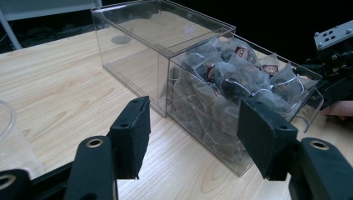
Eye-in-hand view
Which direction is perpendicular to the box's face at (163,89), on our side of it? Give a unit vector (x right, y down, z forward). x=-0.66, y=0.48, z=-0.57
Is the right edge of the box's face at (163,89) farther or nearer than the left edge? Nearer.
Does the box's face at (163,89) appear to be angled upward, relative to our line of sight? No.
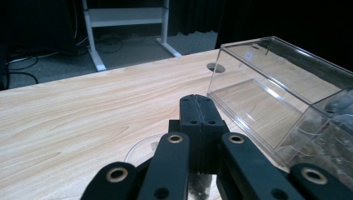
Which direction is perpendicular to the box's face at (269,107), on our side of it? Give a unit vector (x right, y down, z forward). x=-0.85, y=0.27, z=-0.46
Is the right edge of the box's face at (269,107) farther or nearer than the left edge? Nearer.
